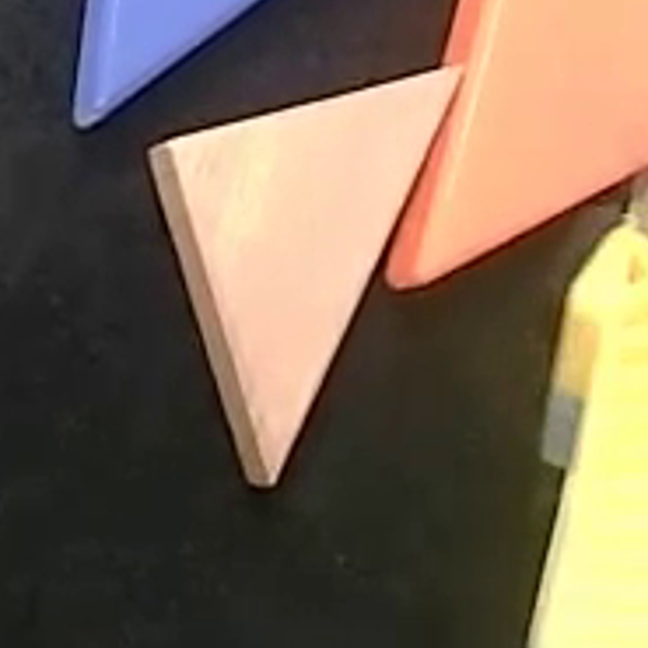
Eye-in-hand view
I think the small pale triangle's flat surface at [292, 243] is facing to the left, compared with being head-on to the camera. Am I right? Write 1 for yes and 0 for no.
0
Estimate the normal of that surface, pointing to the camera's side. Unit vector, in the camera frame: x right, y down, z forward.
[0.41, 0.04, -0.91]
